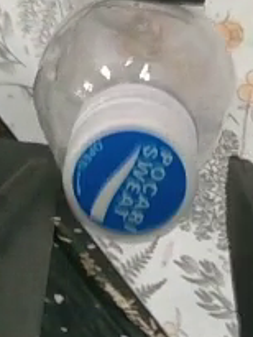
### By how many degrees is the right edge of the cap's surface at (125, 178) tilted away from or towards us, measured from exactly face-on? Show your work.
Normal (right, down, forward): [-0.10, 0.37, -0.92]
Result: Towards us by 7 deg.

